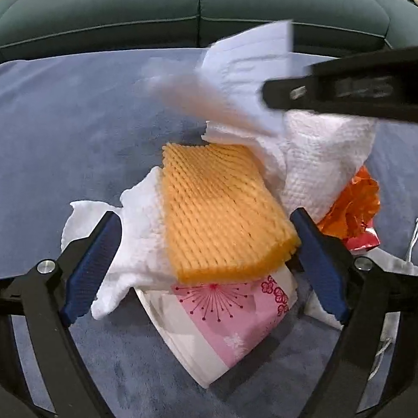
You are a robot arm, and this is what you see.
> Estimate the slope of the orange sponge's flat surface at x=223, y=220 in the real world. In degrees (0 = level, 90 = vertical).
25°
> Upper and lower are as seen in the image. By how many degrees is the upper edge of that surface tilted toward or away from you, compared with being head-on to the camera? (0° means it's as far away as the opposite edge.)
43° away
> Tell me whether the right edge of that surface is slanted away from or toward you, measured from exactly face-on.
Toward
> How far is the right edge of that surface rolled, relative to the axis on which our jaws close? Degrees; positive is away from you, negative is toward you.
-11
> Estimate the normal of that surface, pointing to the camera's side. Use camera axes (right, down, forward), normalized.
x=-0.16, y=-0.71, z=-0.68
